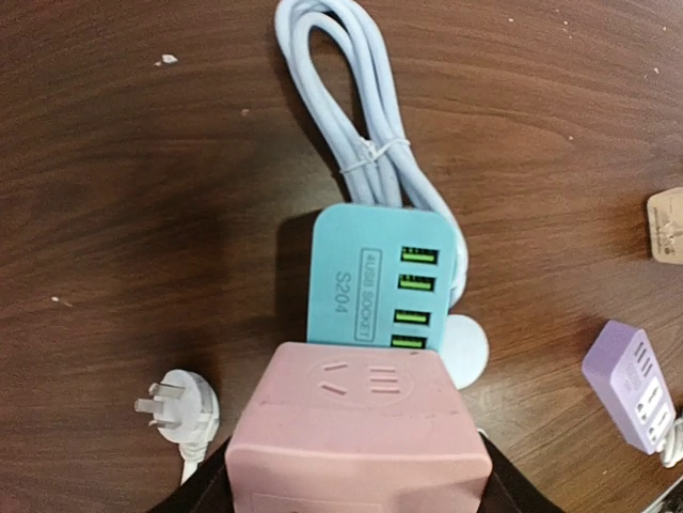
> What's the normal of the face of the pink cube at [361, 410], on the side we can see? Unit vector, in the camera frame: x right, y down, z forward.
x=0.06, y=-0.98, z=-0.17
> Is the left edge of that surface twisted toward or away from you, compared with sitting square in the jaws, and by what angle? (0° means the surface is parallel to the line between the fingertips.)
4° toward me
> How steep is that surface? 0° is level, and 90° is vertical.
83°
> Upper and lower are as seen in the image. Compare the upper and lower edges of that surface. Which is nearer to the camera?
the lower edge
